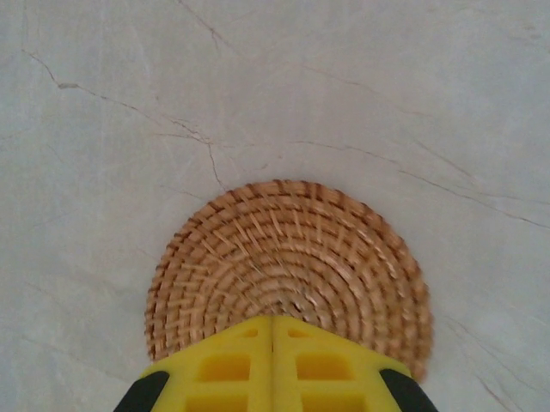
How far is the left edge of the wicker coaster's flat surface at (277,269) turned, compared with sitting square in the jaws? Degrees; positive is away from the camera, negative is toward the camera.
5
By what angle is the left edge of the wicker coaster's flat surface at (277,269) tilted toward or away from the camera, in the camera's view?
4 degrees away from the camera
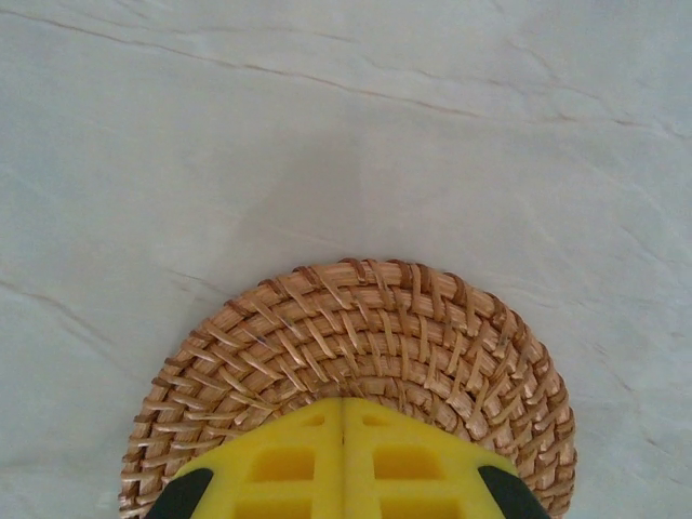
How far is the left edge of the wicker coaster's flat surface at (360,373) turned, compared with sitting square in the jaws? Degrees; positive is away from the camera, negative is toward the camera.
-6
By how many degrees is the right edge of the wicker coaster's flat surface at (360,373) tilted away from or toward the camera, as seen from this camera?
10 degrees away from the camera
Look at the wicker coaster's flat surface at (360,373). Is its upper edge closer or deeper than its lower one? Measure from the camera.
closer
